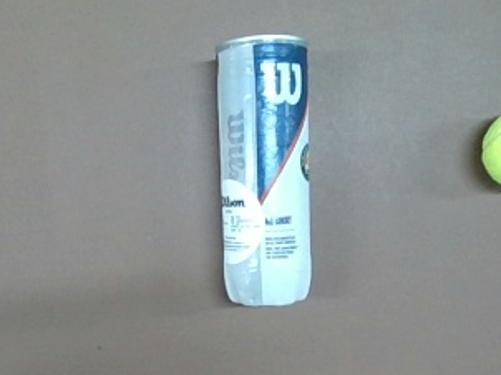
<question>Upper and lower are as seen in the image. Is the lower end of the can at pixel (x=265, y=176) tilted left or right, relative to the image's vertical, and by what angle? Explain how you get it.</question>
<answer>Ends: lower (x=273, y=305); upper (x=256, y=35)
Result: right by 4 degrees</answer>
